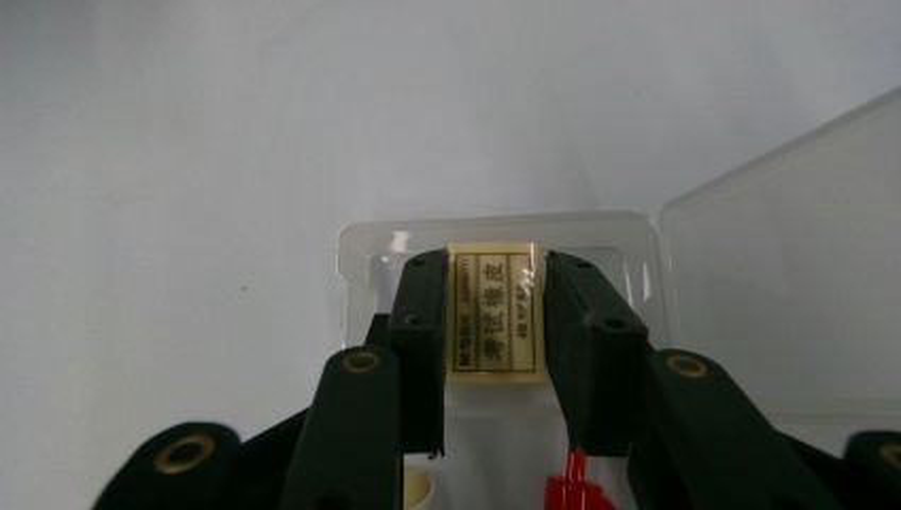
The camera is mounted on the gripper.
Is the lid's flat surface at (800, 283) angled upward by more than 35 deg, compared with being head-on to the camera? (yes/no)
No
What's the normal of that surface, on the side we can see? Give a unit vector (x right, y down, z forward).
(-0.10, -0.30, -0.95)
